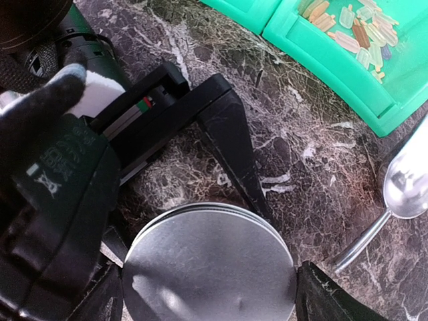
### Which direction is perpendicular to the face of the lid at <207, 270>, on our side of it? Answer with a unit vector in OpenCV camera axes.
(-0.01, -0.06, -1.00)

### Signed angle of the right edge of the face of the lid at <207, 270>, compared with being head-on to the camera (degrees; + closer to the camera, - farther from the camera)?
2

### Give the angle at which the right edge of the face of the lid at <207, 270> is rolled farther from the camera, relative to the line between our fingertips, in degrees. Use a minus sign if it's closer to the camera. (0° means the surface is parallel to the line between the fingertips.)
-2

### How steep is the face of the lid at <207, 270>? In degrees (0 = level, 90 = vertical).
2°

